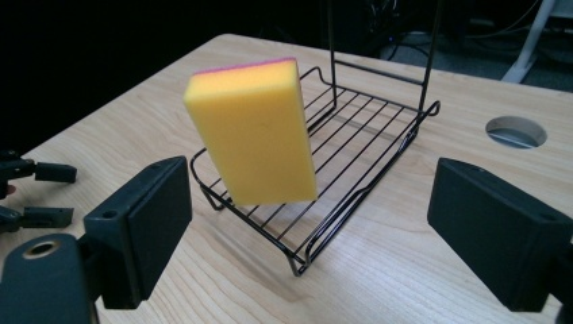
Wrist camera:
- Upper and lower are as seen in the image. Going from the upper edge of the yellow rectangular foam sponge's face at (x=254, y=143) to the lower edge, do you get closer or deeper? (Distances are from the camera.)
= Deeper
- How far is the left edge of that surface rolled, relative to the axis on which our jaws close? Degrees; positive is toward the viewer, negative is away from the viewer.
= -3
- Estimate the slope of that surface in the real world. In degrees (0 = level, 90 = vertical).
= 89 degrees
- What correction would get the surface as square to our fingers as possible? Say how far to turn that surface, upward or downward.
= Turn it upward by 27 degrees
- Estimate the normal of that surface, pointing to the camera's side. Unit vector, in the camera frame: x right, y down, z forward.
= [-0.06, 0.71, -0.70]
